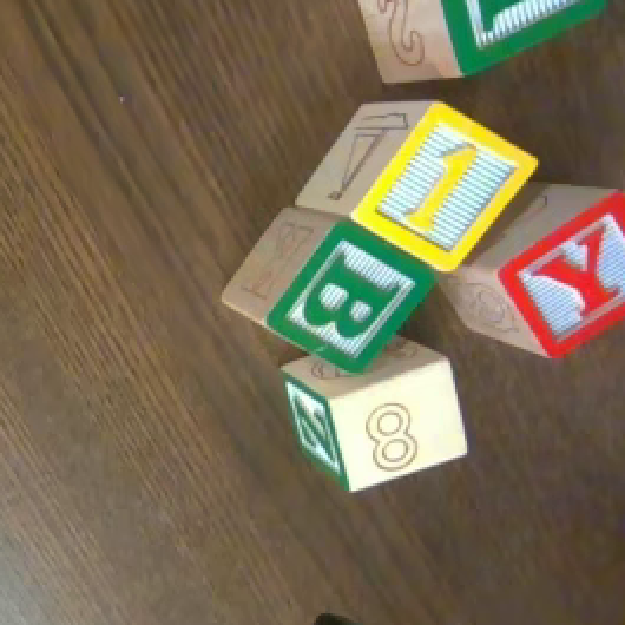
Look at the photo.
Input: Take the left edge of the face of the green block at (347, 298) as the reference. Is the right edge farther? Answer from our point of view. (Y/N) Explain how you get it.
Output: Normal (right, down, forward): (0.41, 0.22, -0.89)
Result: Y
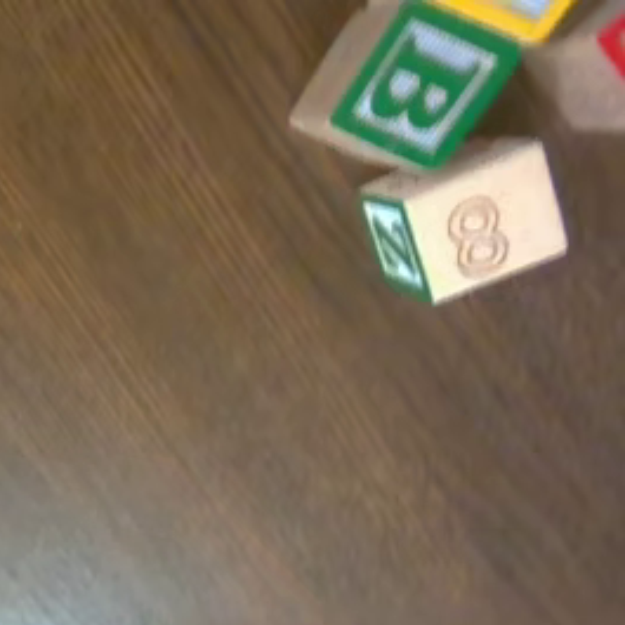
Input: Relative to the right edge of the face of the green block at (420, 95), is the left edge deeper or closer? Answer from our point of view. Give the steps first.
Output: Normal (right, down, forward): (0.29, 0.25, -0.92)
Result: Closer
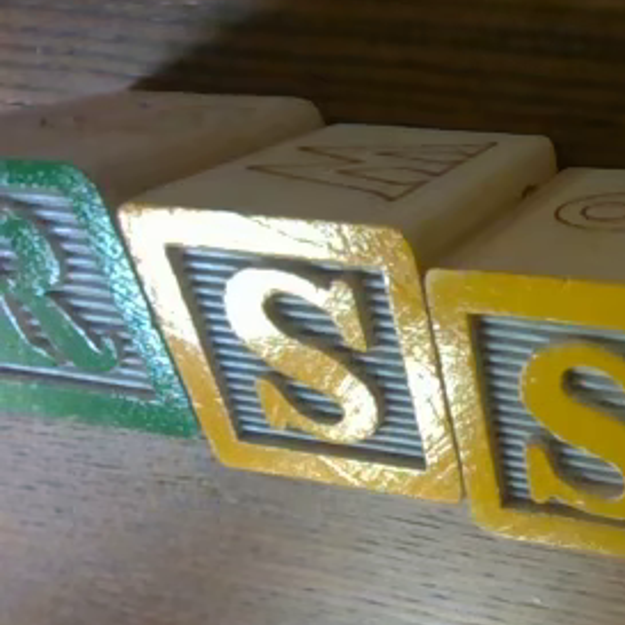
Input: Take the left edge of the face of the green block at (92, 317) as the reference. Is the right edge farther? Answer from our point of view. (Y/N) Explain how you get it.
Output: Normal (right, down, forward): (-0.58, 0.45, -0.68)
Result: N
